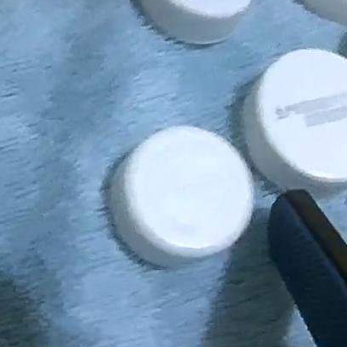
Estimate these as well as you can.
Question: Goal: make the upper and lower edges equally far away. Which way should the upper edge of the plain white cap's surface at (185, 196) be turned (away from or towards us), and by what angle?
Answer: turn it towards us by 19 degrees

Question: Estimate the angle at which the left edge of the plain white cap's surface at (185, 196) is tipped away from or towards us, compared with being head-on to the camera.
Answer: towards by 15 degrees

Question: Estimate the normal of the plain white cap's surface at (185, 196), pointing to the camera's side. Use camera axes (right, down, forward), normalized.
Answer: x=0.22, y=-0.35, z=-0.91

